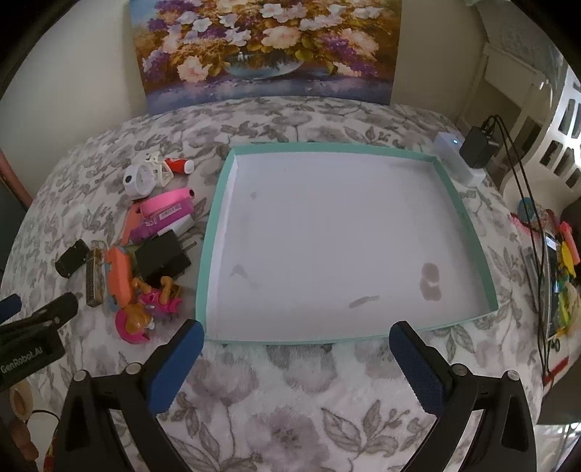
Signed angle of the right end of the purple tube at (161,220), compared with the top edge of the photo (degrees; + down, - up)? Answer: -31
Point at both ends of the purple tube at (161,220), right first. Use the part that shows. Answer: (192,201) and (131,239)
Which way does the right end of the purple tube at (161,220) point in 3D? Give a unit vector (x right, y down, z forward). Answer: (0.87, -0.45, 0.22)
